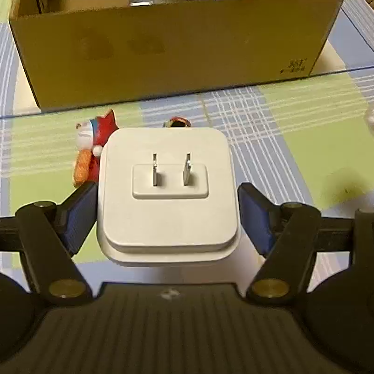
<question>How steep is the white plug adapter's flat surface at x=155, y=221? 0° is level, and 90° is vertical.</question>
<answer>3 degrees</answer>
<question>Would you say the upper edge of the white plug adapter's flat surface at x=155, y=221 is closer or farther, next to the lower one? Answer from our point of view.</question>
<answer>farther</answer>
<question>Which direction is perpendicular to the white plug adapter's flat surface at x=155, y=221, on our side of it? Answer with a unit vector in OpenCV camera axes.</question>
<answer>[0.05, -0.42, -0.90]</answer>
